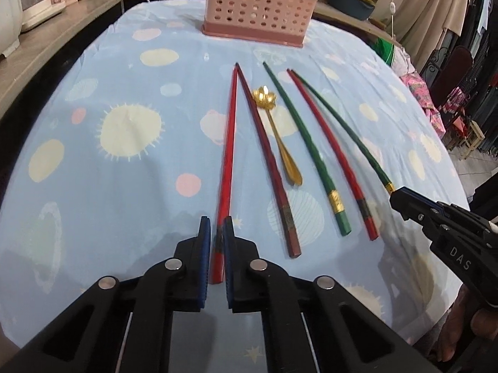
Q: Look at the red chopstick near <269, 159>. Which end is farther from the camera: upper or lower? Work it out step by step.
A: Ends: upper <236, 63>; lower <295, 257>
Axis, lower to upper (right, down, forward): [-0.20, -0.88, 0.43]
Result: Upper
